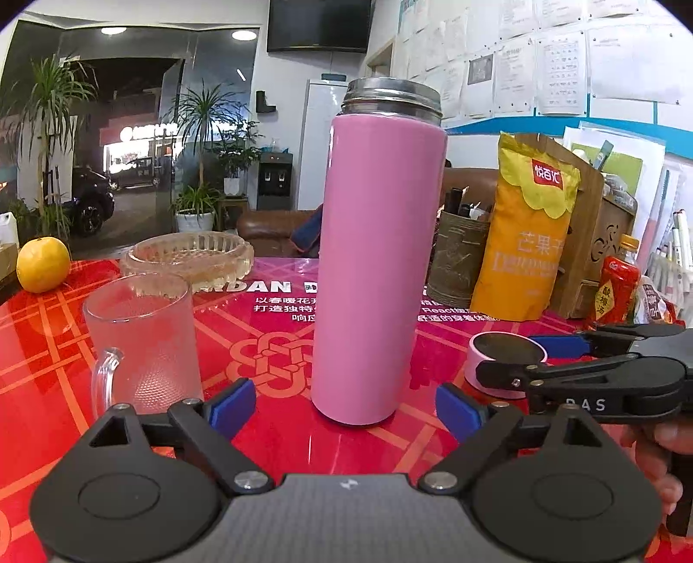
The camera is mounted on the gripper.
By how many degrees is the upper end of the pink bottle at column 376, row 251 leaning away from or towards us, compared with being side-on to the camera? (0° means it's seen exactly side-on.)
15° towards us
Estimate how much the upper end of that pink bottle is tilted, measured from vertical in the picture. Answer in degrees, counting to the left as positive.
-8
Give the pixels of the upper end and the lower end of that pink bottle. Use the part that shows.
column 398, row 78 and column 350, row 424
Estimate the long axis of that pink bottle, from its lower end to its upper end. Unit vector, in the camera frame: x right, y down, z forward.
(0.11, -0.95, -0.29)
